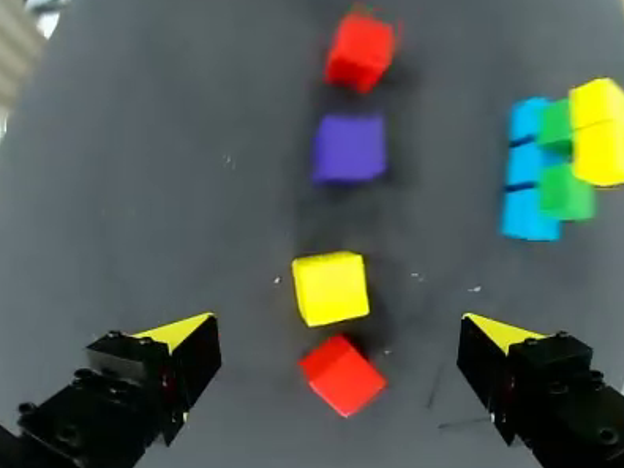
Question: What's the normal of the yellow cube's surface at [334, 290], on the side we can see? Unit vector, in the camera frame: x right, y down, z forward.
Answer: x=0.13, y=0.02, z=-0.99

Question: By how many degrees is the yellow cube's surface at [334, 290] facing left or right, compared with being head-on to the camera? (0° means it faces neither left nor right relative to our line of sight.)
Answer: 12 deg right

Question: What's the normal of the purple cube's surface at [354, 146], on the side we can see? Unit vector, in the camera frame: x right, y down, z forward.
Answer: x=0.15, y=0.01, z=-0.99

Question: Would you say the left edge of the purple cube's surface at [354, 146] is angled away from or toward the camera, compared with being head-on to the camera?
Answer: Toward

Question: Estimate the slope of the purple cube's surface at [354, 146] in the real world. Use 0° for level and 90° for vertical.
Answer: 0 deg

